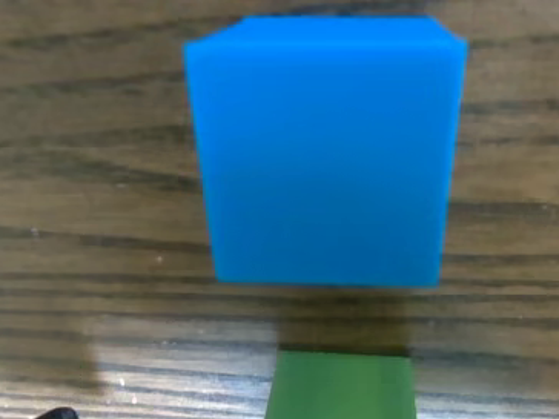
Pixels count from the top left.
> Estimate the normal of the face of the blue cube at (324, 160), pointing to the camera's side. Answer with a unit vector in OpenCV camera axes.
(-0.14, 0.40, -0.91)
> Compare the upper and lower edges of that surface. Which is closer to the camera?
Upper.
